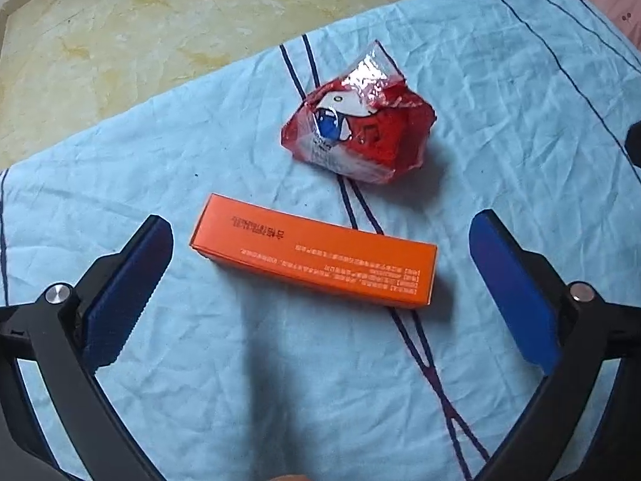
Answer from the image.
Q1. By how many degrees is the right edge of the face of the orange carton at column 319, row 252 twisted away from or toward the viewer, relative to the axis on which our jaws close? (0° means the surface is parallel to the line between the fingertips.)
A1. toward by 2 degrees

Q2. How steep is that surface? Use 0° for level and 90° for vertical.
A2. 1 degree

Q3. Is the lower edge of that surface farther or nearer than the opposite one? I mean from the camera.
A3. nearer

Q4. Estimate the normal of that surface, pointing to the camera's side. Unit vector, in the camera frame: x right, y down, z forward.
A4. x=-0.02, y=-0.24, z=-0.97

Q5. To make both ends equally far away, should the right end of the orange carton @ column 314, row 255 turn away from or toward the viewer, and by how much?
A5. turn it away from the viewer by 6 degrees

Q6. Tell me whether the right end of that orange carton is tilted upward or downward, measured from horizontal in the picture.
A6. down

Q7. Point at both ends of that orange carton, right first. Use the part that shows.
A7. column 435, row 280 and column 196, row 220

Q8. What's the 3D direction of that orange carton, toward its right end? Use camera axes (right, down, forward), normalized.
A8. x=0.97, y=0.24, z=-0.08

